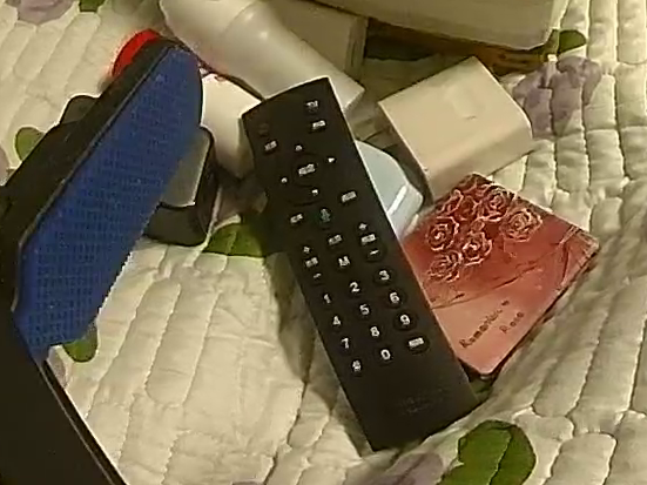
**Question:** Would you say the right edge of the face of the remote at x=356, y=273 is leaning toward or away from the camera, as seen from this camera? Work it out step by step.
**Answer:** Normal (right, down, forward): x=-0.34, y=-0.30, z=-0.89
Result: toward the camera

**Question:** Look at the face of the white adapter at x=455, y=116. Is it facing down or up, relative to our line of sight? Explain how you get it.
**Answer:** Normal (right, down, forward): x=-0.22, y=-0.38, z=-0.90
Result: up

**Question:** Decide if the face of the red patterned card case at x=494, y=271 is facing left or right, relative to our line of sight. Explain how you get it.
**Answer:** Normal (right, down, forward): x=-0.34, y=-0.50, z=-0.80
Result: left

